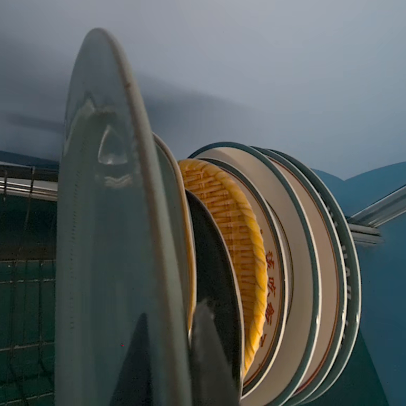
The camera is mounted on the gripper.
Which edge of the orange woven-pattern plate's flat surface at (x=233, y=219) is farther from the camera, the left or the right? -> left
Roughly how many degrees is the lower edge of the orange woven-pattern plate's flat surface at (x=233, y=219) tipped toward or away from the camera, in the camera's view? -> 15 degrees toward
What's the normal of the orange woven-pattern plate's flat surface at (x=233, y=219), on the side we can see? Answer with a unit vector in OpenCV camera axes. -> [-0.57, -0.25, -0.78]
